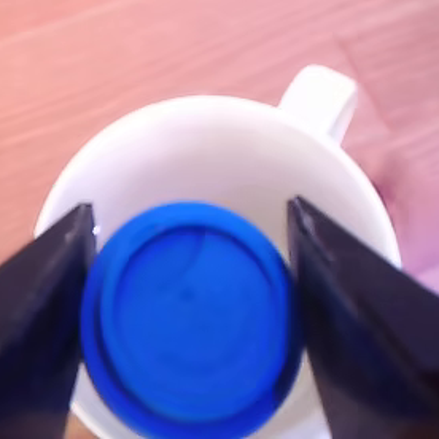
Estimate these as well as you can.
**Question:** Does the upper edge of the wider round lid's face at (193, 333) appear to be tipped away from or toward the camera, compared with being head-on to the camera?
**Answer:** Away from the camera.

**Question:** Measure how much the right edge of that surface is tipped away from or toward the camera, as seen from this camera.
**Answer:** Away from the camera by 7°.

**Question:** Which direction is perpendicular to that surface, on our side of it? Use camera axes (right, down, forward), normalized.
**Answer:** (0.16, -0.33, -0.93)

